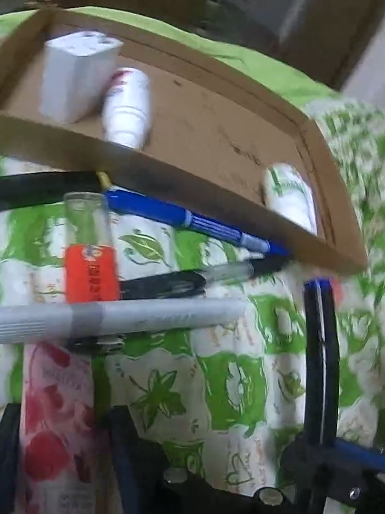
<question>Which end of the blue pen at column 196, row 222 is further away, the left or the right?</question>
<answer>right</answer>
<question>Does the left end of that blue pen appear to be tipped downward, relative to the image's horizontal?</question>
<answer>no</answer>
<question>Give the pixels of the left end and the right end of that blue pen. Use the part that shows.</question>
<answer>column 103, row 195 and column 286, row 257</answer>
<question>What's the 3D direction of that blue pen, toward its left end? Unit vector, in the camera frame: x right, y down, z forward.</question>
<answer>(-0.86, -0.24, -0.45)</answer>
